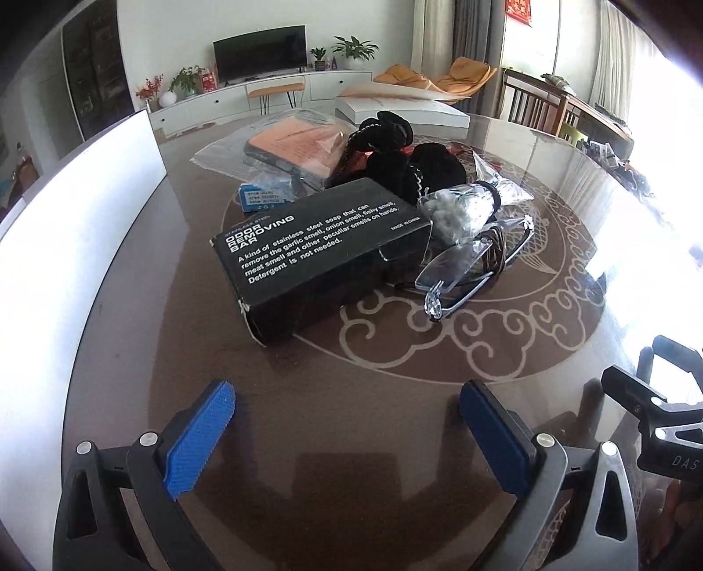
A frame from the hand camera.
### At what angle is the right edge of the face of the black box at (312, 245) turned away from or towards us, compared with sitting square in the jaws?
2° towards us

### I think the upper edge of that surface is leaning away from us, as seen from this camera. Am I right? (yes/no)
yes

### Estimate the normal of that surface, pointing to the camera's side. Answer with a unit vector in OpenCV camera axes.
[0.01, -0.63, -0.78]

